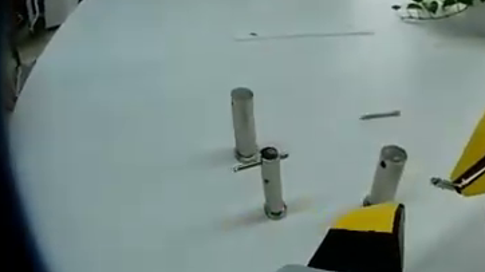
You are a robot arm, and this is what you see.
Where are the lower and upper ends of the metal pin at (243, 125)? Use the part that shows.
(248, 163) and (242, 87)
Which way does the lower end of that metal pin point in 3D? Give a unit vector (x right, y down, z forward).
(0.06, 0.76, 0.64)
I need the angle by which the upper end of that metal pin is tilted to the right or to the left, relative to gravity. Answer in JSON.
{"direction": "right", "degrees": 1}
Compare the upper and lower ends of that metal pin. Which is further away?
Lower.
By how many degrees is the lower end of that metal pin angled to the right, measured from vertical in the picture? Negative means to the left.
5
